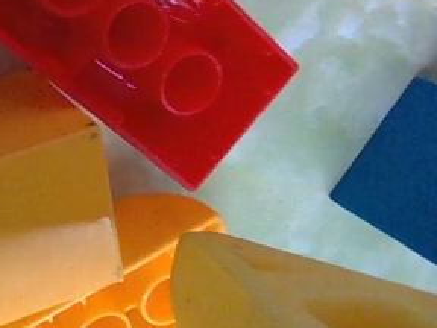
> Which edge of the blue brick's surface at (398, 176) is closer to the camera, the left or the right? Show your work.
Normal (right, down, forward): x=-0.58, y=-0.33, z=-0.74
Result: The right edge
